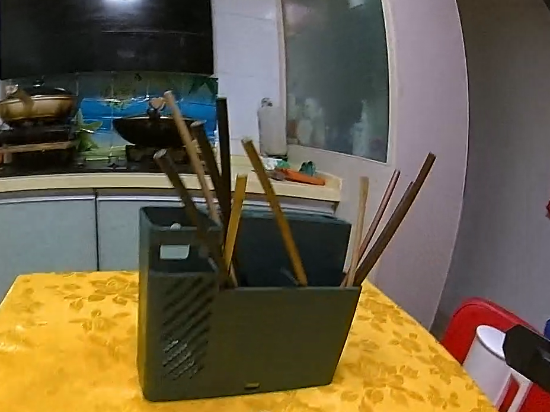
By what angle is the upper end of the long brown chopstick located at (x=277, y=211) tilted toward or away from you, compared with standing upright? Toward me by 32°
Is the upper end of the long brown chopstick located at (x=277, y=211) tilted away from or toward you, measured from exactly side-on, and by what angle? Toward me by 40°
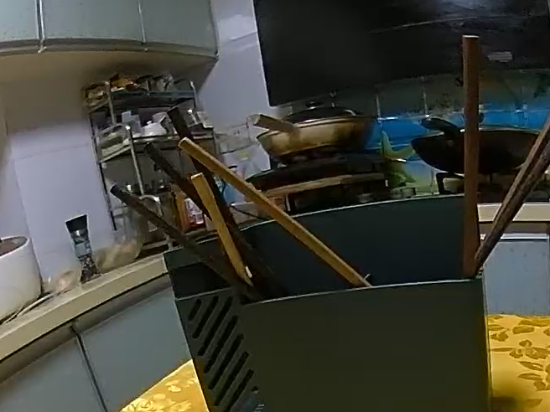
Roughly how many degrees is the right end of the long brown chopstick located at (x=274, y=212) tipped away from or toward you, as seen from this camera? Away from me by 1°
